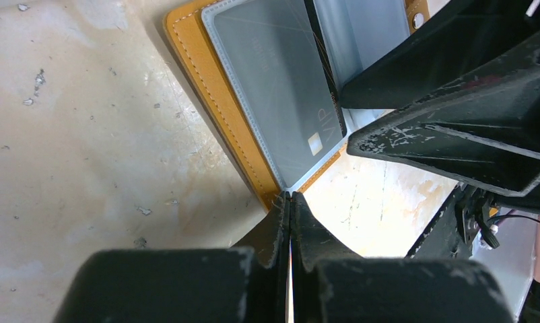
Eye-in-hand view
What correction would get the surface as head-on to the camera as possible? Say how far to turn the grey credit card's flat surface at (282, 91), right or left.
Turn it 38 deg left.
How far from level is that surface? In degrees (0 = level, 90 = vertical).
1 deg.
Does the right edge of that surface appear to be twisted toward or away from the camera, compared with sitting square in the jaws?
Away.
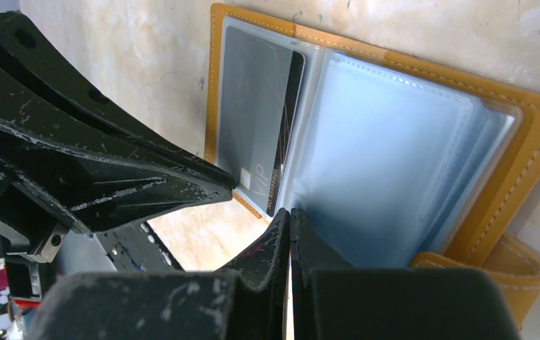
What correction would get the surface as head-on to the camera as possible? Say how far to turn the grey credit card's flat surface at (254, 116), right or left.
Turn it 52 deg right.
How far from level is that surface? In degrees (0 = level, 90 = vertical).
3 deg.
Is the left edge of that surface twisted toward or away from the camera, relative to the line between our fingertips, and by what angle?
44 deg away.
